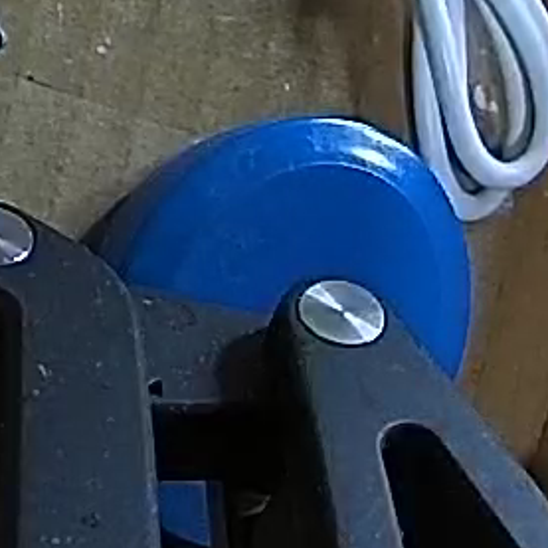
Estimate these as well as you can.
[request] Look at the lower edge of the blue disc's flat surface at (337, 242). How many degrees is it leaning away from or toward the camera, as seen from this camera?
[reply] away from the camera by 2 degrees
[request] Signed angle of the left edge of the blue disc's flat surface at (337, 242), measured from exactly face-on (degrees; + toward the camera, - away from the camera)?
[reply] 32
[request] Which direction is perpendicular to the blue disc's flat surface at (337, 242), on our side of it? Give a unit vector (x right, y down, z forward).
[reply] (0.49, 0.06, -0.87)
